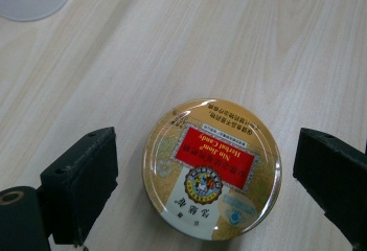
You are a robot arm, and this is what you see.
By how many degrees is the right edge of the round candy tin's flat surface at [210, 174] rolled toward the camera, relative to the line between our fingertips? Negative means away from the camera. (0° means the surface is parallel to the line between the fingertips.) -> -4
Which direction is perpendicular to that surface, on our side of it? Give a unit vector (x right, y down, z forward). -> (0.05, -0.31, -0.95)
